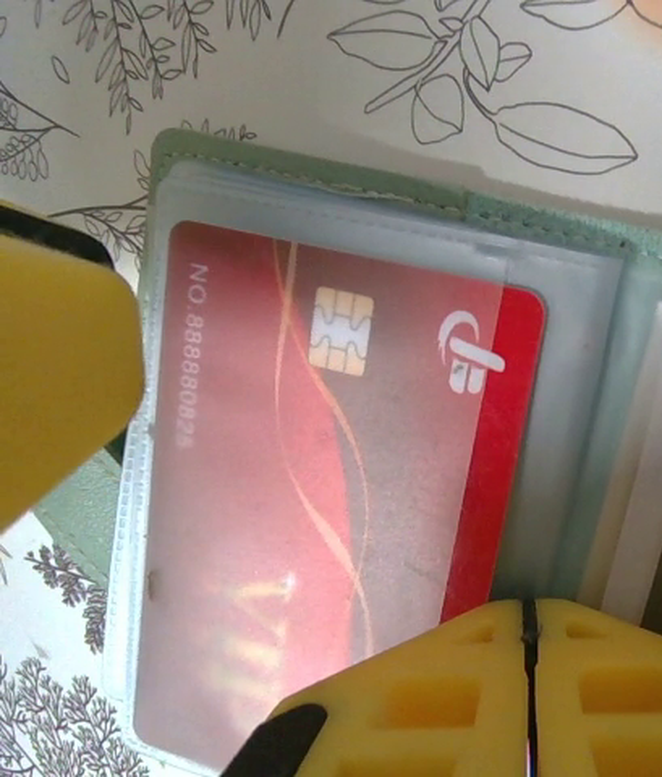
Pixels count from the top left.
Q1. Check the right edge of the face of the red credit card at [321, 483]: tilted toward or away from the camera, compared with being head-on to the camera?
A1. Toward the camera

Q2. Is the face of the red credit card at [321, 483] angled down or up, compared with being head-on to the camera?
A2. Down

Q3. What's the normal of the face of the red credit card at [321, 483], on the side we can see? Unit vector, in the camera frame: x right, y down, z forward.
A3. (-0.47, 0.17, -0.87)

